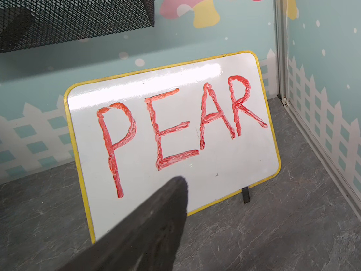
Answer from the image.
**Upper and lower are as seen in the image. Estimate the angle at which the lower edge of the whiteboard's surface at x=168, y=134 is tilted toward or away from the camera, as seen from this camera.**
8 deg away

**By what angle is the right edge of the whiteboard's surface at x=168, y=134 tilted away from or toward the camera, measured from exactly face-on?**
6 deg toward

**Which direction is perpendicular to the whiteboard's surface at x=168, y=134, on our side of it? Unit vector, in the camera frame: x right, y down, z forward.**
[-0.07, 0.14, -0.99]

